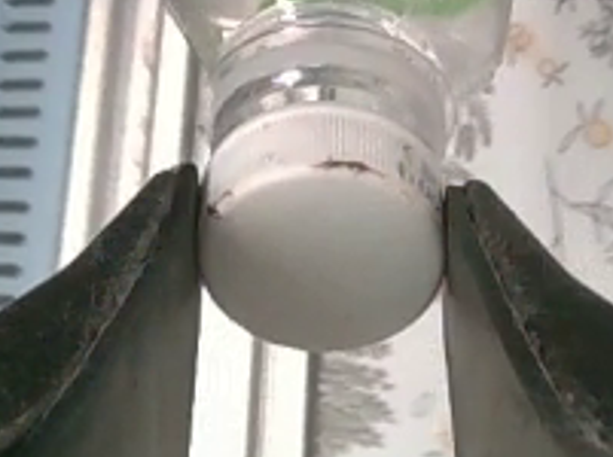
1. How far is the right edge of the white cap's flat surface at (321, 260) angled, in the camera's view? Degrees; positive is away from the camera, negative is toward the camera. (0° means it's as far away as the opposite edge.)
1
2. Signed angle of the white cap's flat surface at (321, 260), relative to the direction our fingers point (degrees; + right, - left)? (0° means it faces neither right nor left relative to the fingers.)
2
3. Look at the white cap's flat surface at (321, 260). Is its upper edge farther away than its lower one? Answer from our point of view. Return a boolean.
false
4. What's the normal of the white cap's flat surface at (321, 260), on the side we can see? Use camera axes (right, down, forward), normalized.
x=0.01, y=0.64, z=-0.77
